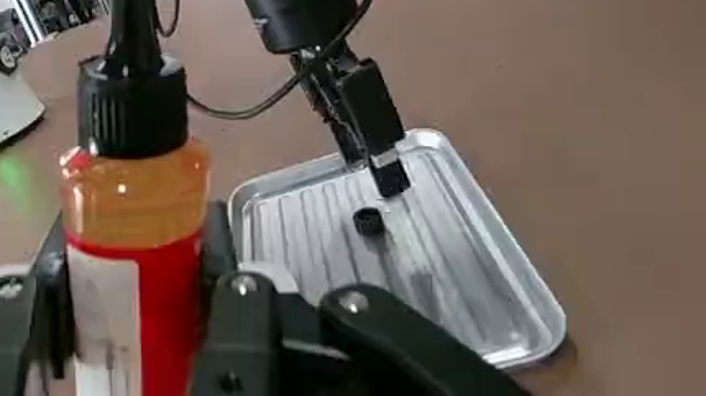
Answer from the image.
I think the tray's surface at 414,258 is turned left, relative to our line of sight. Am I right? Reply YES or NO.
YES
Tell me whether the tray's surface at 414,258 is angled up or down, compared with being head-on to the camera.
up
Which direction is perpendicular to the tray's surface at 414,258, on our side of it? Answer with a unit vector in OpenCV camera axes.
x=-0.28, y=-0.79, z=-0.54
